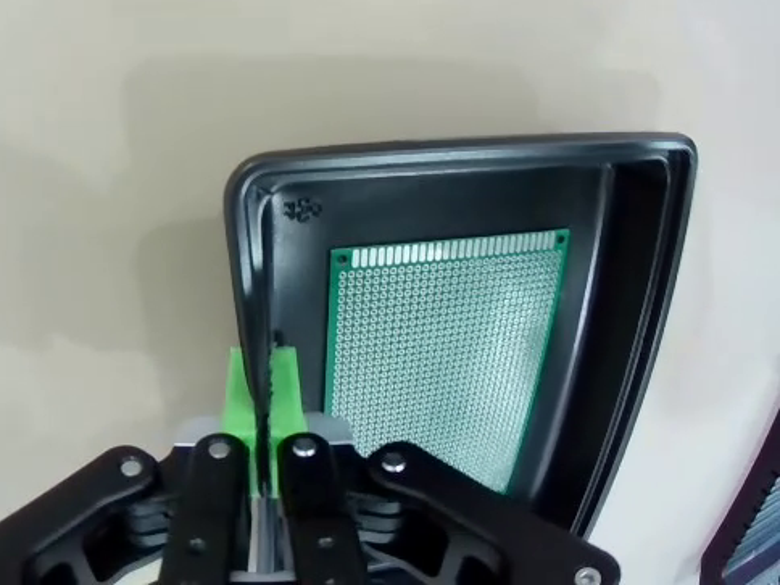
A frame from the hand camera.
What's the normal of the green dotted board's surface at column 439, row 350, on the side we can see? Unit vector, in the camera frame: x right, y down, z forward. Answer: x=0.29, y=0.45, z=-0.85
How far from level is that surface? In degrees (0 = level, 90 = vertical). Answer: 3°
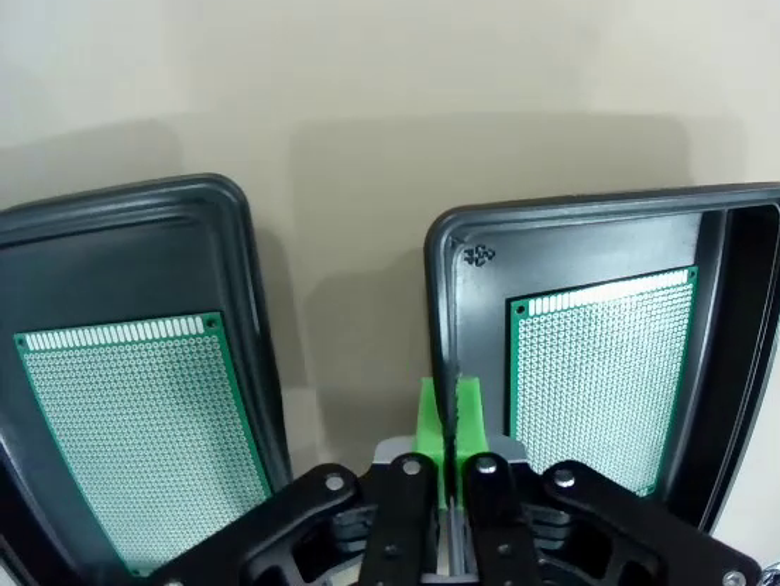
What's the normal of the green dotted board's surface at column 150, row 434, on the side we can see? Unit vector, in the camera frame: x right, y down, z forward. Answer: x=0.17, y=0.37, z=-0.91
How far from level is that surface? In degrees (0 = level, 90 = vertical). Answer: 1°
